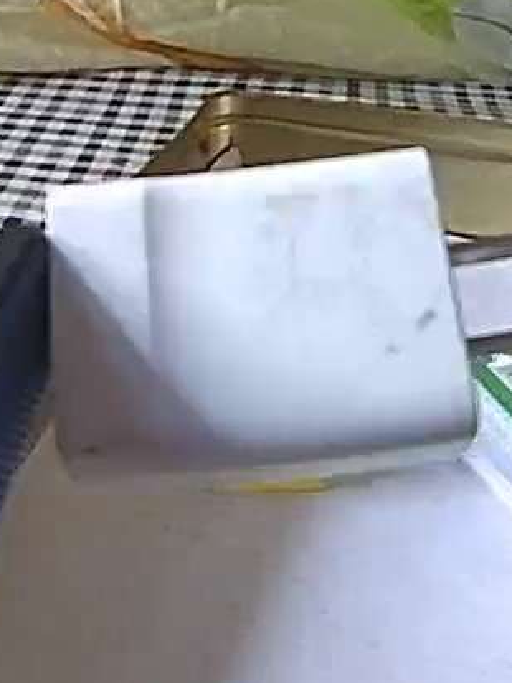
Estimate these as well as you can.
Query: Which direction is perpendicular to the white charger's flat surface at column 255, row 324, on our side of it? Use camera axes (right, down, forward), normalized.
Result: [-0.05, -0.21, -0.98]
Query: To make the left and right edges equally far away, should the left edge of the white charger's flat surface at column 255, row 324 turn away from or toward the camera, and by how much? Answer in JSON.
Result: {"turn": "toward", "degrees": 3}
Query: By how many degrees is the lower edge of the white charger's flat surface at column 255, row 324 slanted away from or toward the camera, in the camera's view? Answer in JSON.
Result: {"direction": "toward", "degrees": 13}
